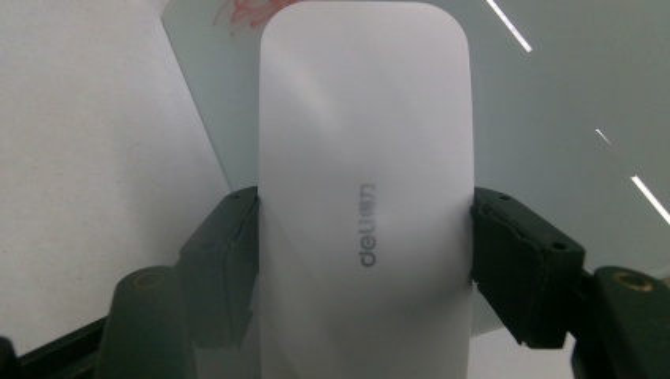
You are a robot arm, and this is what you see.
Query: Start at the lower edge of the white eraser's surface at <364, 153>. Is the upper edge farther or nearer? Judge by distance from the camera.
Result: Farther
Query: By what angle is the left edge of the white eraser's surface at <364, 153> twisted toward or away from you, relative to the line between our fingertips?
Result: 0 degrees
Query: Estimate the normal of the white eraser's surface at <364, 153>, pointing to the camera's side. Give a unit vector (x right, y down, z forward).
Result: [0.00, -0.22, -0.98]
